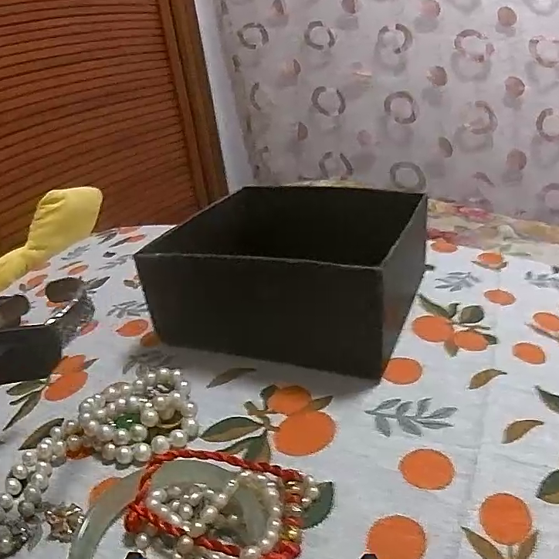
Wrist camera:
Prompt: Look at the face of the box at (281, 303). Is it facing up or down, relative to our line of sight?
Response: Down.

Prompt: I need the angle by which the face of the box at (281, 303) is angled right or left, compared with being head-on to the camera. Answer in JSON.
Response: {"direction": "left", "degrees": 27}

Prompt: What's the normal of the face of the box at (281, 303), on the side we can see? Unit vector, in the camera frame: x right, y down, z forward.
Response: (-0.40, 0.44, -0.80)

